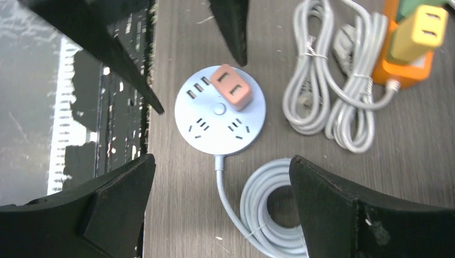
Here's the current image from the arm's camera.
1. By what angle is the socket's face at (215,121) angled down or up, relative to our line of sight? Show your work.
Normal (right, down, forward): [-0.07, -0.16, -0.98]
Result: 11 deg up
